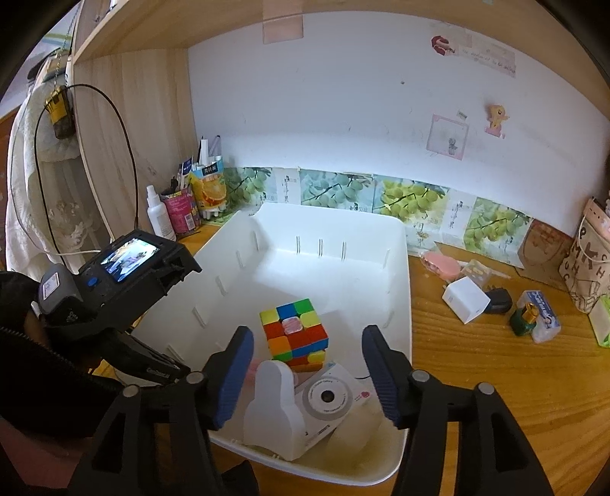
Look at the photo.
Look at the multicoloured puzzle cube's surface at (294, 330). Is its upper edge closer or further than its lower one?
further
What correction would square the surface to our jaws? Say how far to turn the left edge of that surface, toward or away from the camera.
turn it toward the camera by 2 degrees
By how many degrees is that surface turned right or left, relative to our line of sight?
left by 5 degrees
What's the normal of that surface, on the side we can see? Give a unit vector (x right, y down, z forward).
[-0.04, -0.81, -0.59]
